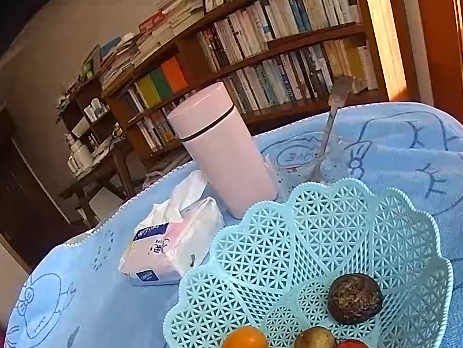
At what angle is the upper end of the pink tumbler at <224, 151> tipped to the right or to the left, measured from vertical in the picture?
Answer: 31° left.
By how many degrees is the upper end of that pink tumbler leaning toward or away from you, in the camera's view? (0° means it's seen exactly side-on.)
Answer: 21° toward.
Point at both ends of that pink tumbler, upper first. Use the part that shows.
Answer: <191, 95> and <259, 207>
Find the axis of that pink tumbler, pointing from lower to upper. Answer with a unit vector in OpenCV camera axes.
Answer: [-0.51, -0.76, -0.41]
